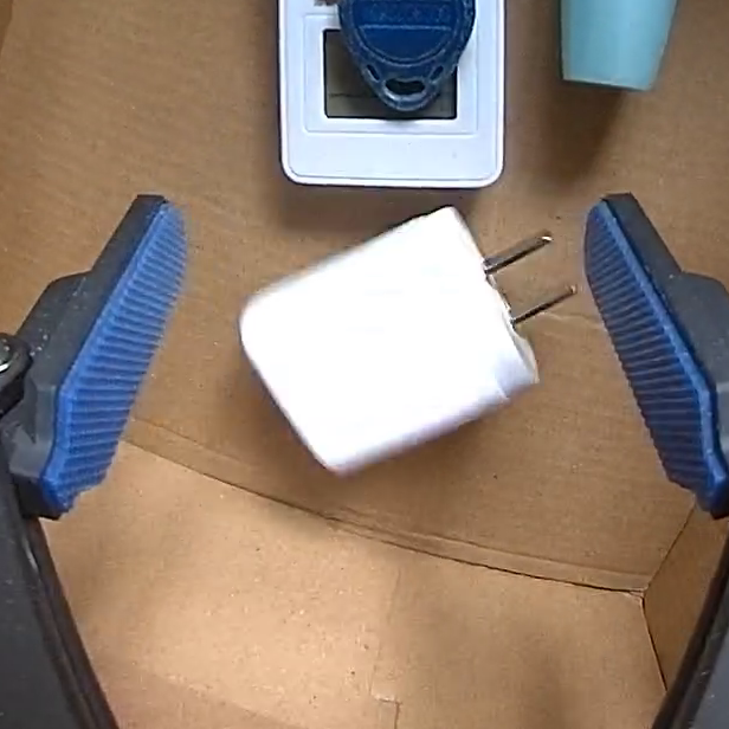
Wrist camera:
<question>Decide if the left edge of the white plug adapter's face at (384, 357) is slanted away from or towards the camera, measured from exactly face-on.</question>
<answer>Away from the camera</answer>
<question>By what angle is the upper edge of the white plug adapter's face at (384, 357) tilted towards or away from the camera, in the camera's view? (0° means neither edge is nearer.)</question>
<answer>16 degrees towards the camera</answer>
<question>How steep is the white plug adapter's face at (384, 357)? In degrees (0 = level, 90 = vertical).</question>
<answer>7 degrees</answer>
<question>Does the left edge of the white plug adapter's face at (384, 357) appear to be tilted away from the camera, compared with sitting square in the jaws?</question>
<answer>Yes</answer>
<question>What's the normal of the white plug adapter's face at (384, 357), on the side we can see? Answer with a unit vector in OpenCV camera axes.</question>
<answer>(-0.17, 0.28, -0.95)</answer>
